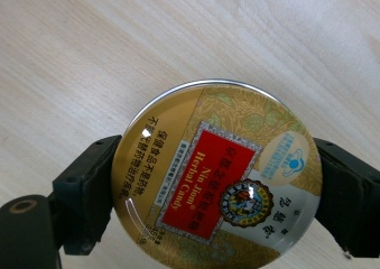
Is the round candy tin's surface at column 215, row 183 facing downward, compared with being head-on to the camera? yep
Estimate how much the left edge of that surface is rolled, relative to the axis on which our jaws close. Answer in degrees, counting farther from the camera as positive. 3
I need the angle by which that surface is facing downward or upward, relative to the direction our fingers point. 5° up
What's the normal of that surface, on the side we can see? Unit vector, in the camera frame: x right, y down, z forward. [-0.04, 0.22, -0.97]
